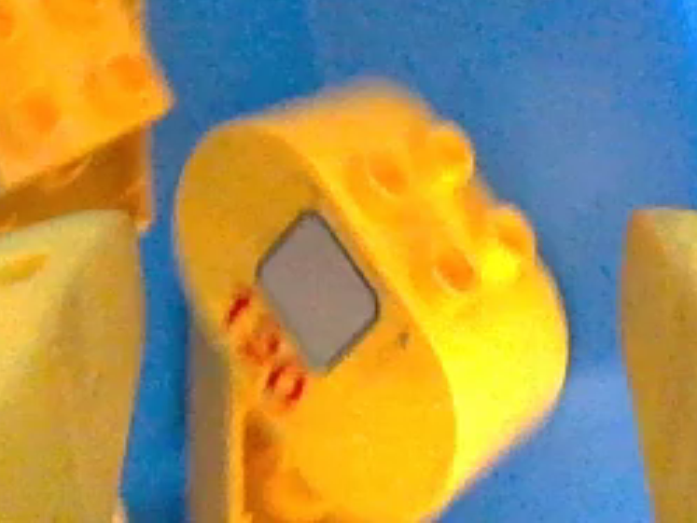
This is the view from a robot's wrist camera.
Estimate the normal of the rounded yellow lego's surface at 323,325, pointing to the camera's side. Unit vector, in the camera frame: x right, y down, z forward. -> [-0.66, 0.37, -0.65]
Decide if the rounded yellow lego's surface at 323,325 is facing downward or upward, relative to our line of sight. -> Downward.
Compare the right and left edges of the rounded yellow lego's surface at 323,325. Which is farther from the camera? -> The left edge.
